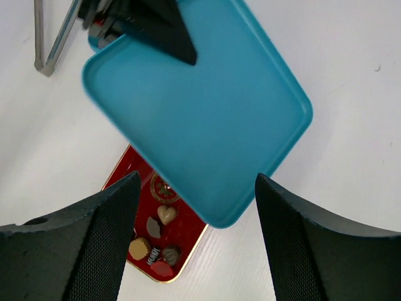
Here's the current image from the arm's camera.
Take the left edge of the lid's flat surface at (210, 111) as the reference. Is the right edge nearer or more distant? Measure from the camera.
More distant.
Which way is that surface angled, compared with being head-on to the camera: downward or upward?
Upward.
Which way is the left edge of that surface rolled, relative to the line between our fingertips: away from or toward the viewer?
Toward the viewer.
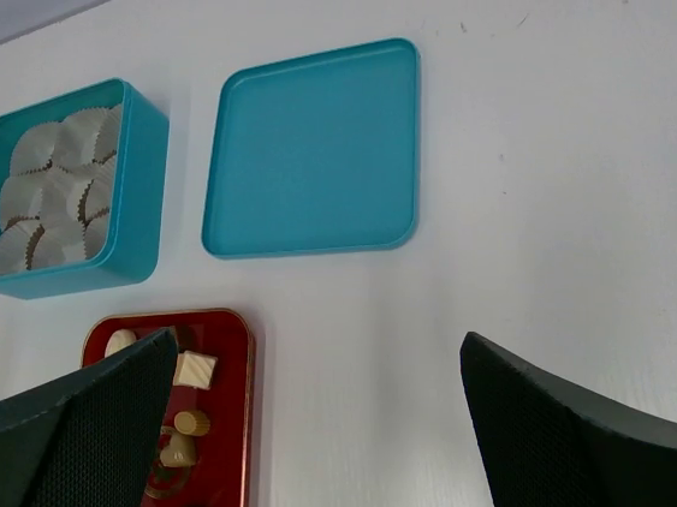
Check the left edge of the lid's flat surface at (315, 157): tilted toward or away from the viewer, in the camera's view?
Away from the viewer.
